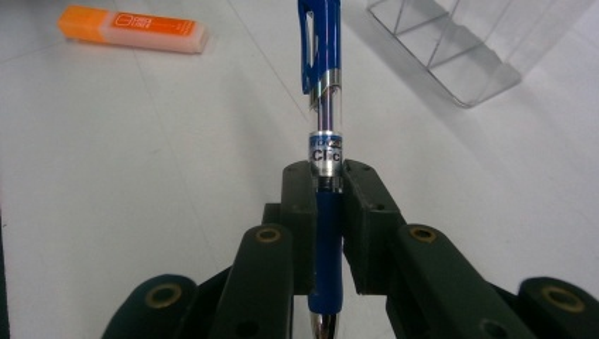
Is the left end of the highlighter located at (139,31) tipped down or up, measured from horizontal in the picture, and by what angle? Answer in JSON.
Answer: {"direction": "up", "degrees": 4}
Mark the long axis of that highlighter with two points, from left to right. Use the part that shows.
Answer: (58,24) and (207,36)
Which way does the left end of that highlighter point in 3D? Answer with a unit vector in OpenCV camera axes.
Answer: (-0.99, -0.11, 0.06)
